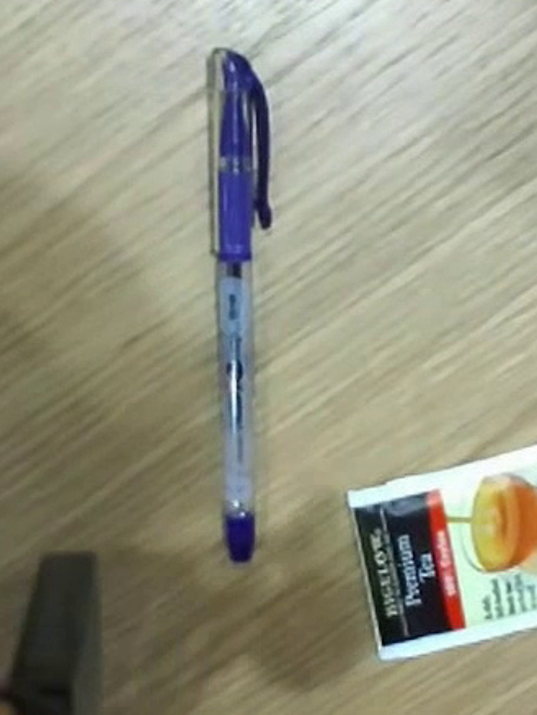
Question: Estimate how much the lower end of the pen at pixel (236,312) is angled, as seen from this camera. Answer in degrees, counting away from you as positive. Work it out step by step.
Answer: Ends: lower (237,562); upper (236,49)
Axis, upper to lower (right, down, forward): [0.00, 0.98, 0.18]
Result: 8

